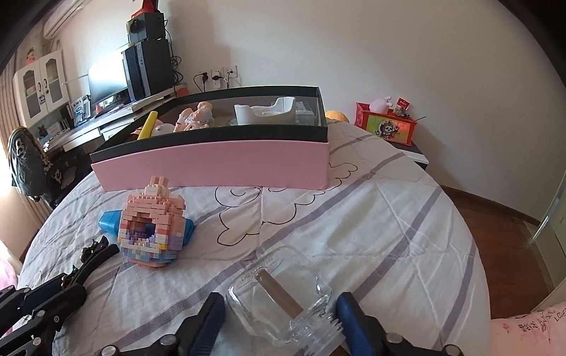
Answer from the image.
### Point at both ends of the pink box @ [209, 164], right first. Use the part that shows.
[328, 167] and [92, 178]

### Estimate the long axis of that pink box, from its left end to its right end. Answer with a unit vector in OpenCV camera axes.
x=0.99, y=0.05, z=-0.11

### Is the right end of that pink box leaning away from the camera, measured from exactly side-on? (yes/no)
no

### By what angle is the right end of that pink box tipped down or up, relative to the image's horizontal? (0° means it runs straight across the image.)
up by 3°

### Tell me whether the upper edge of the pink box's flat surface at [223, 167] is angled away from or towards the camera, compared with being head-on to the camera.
towards

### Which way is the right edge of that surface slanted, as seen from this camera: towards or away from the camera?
towards

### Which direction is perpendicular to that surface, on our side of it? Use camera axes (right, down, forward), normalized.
x=-0.12, y=0.51, z=-0.85

